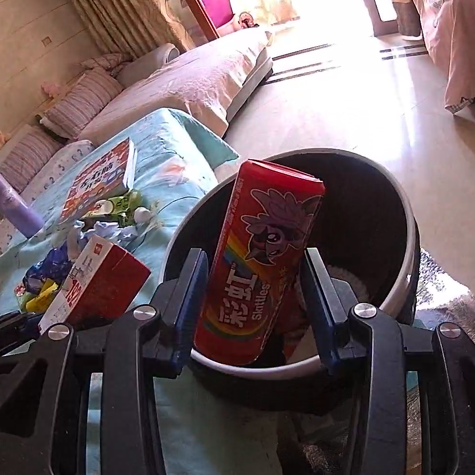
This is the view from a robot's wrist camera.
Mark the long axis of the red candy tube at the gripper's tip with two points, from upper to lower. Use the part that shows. [282, 165] and [226, 364]
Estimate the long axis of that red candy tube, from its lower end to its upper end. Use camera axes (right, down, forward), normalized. [0.22, -0.90, -0.37]
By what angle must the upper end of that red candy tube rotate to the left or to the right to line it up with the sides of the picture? Turn it 16° left
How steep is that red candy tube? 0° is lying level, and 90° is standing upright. 43°
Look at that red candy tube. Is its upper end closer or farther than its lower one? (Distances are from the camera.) Closer
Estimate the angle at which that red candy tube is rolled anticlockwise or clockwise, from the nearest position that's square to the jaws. 13° clockwise
